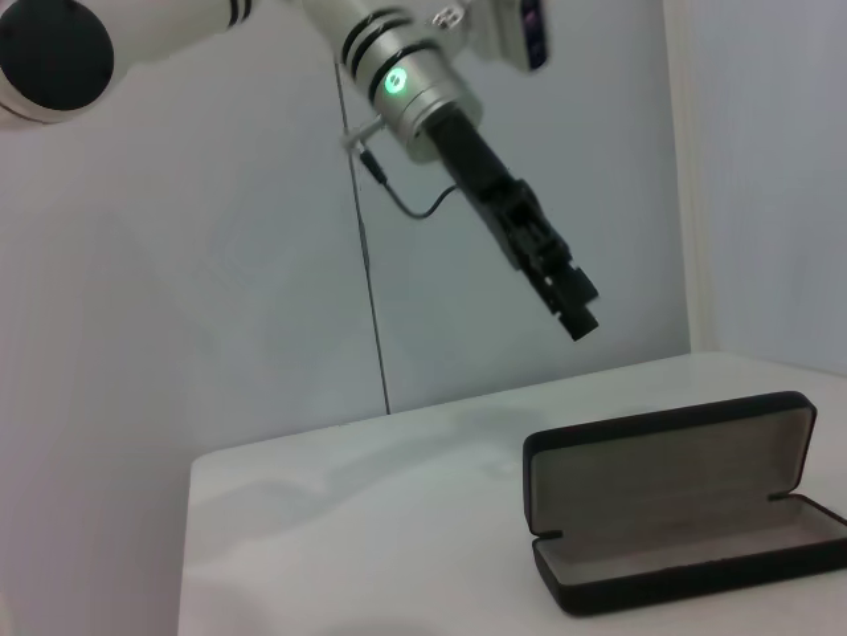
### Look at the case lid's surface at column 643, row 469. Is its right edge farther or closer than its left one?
farther

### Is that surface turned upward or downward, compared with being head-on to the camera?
down

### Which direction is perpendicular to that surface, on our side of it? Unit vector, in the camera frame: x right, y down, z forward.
x=0.13, y=0.49, z=-0.86

